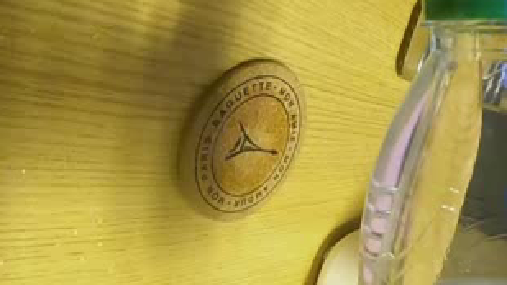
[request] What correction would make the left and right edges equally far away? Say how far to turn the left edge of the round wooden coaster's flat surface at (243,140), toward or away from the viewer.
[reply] turn it 45 deg away from the viewer
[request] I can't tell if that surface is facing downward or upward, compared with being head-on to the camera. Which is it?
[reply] down
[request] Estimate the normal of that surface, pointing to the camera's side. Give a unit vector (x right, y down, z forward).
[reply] (0.71, 0.18, -0.68)
